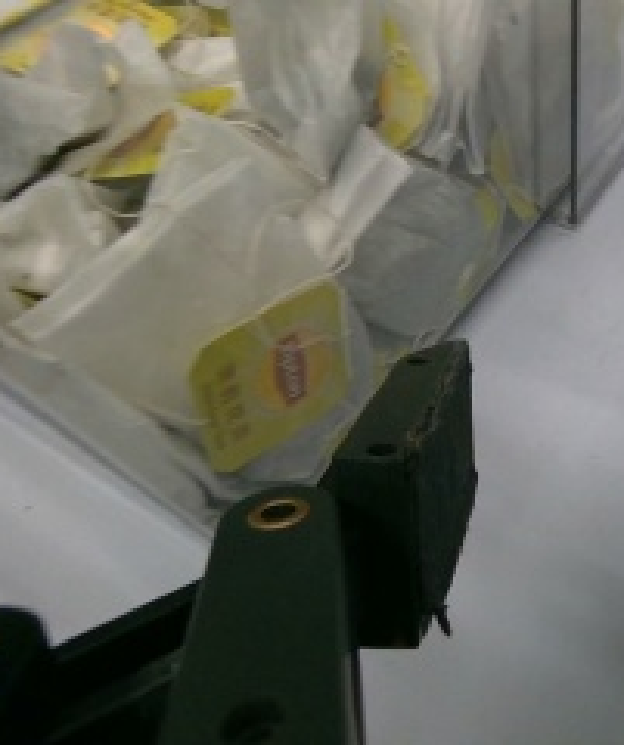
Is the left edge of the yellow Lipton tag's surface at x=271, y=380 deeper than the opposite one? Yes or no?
no

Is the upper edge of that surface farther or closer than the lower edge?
closer

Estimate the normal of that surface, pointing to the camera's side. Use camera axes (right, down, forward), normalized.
[0.66, 0.39, -0.64]

